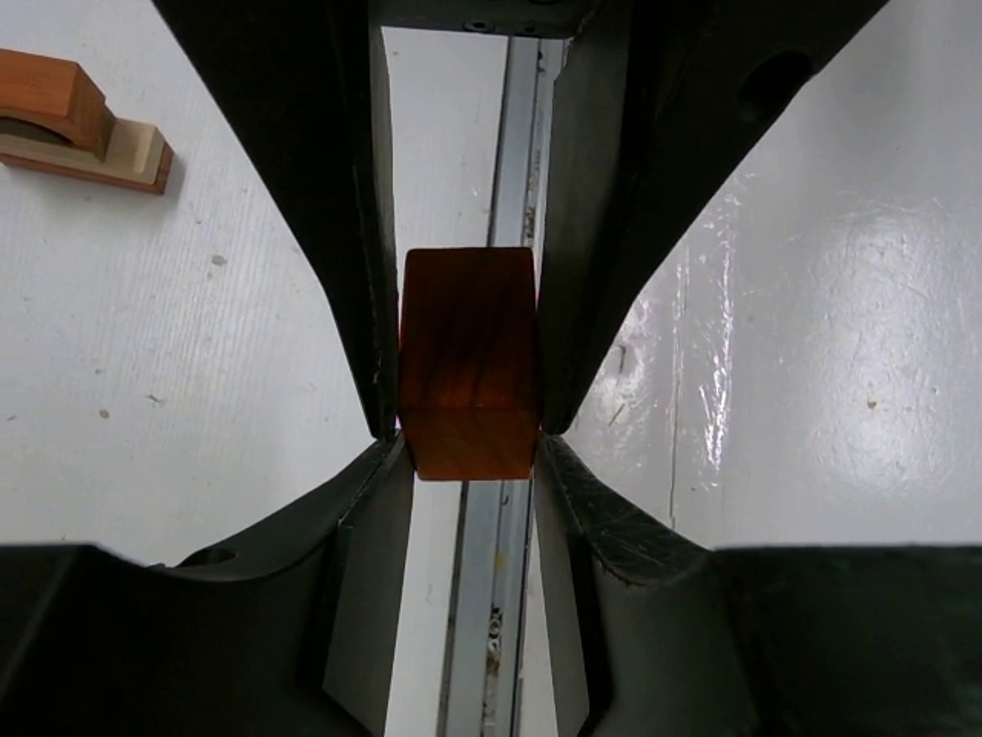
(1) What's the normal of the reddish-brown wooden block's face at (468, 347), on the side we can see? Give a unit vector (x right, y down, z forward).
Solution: x=0.08, y=-0.46, z=-0.88
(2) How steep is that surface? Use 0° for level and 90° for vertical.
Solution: 19°
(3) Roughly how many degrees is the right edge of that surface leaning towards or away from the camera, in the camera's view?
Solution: 3° away from the camera
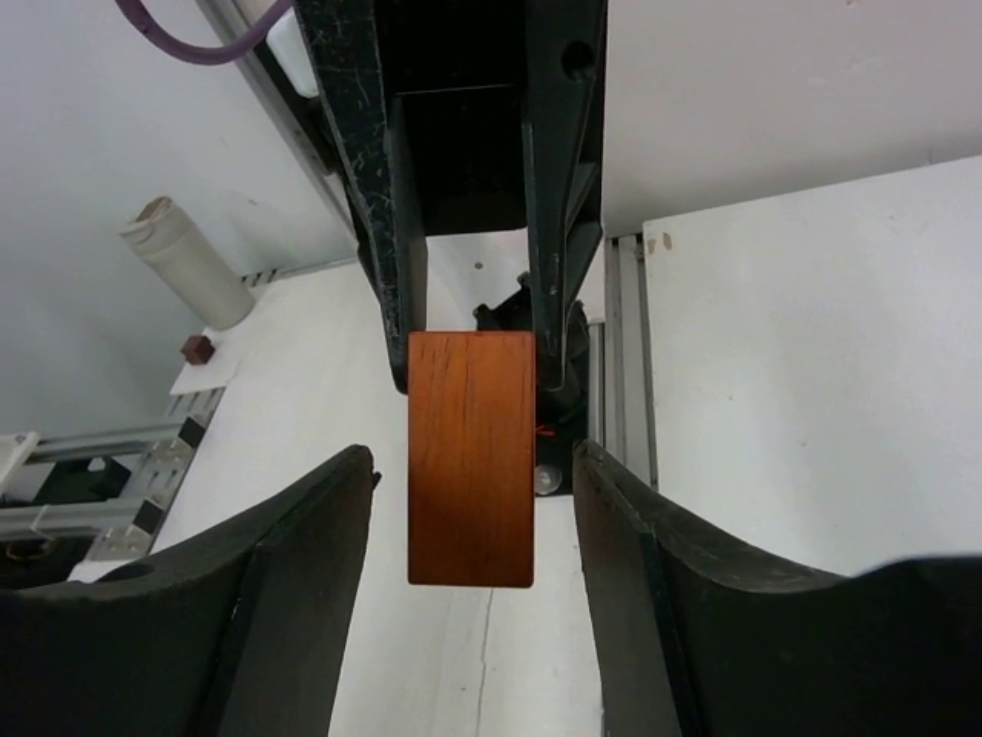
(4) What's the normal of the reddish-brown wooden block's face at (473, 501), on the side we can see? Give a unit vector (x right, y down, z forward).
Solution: x=-0.06, y=0.05, z=-1.00
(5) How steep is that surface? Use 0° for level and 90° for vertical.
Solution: 45°
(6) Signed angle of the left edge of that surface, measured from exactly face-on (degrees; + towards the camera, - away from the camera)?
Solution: -5
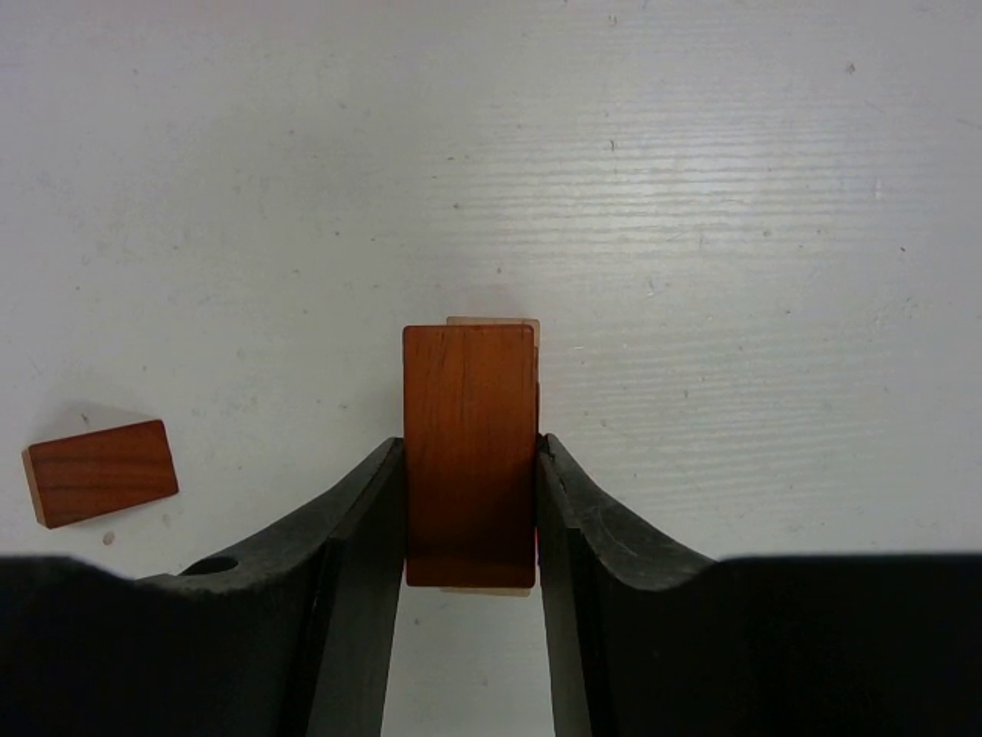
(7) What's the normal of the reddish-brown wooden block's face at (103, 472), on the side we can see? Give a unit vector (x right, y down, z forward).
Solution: x=0.66, y=-0.15, z=-0.74
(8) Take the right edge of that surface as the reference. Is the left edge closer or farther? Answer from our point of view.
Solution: closer
